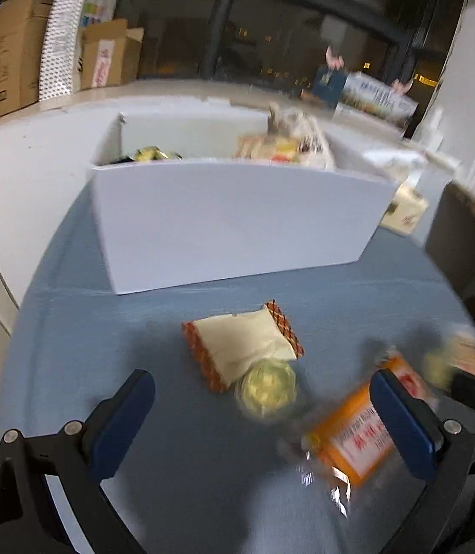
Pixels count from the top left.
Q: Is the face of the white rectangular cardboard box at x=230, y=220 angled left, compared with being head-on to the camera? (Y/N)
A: N
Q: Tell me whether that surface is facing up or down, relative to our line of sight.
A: Down.
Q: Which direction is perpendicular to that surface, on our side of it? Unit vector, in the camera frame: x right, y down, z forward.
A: [0.32, 0.72, -0.62]
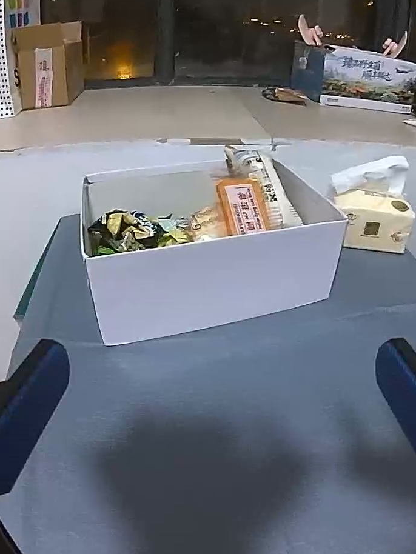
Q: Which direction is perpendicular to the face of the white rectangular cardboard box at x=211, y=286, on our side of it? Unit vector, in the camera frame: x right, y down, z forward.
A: [0.30, 0.61, -0.74]
